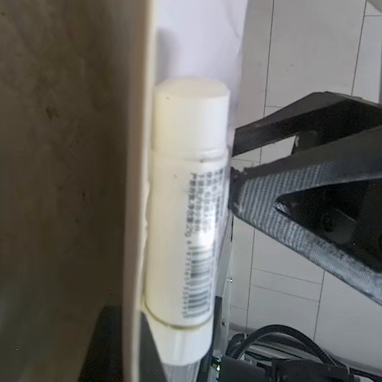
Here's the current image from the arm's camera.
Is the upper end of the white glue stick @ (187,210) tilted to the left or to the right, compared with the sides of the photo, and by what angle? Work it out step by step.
Ends: upper (204,78); lower (168,363)
Result: 7 degrees right
